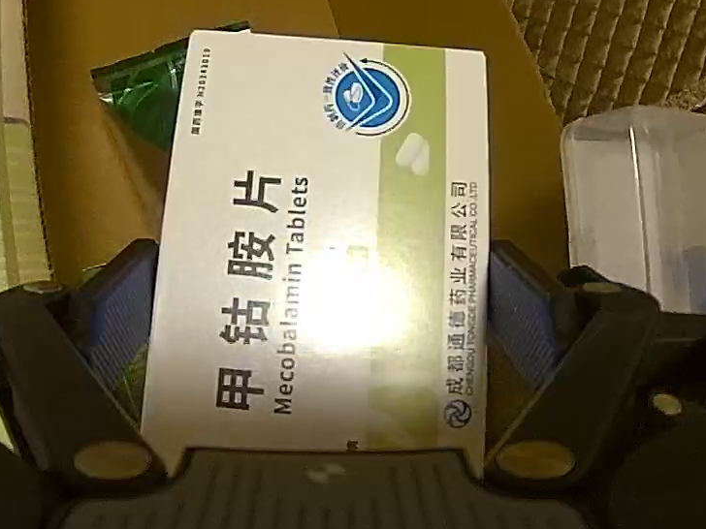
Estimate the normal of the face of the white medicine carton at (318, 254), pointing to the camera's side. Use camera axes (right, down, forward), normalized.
(0.09, -0.17, -0.98)
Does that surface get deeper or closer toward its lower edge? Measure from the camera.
Closer.
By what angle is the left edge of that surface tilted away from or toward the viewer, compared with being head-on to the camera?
3° toward.
